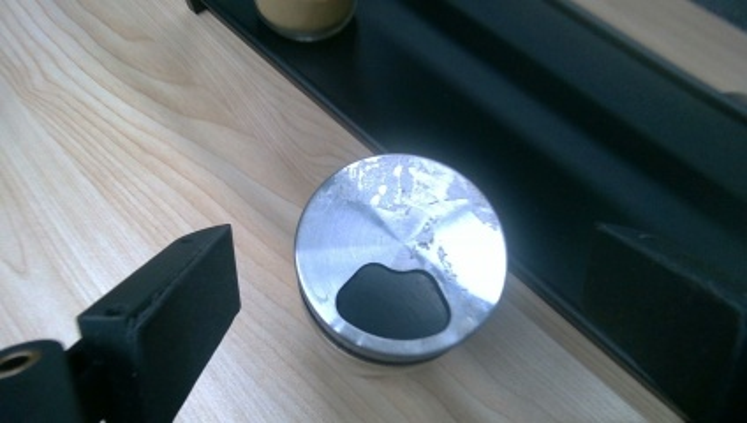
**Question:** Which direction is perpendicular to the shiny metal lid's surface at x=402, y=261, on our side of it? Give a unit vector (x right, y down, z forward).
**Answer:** [-0.05, -0.37, -0.93]

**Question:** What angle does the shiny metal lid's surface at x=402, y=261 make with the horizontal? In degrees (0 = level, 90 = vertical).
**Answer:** 6°

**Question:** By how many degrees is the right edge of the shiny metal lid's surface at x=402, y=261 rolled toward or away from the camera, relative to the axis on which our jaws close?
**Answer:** Toward by 3°

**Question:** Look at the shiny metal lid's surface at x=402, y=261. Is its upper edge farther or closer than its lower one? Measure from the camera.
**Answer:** Farther

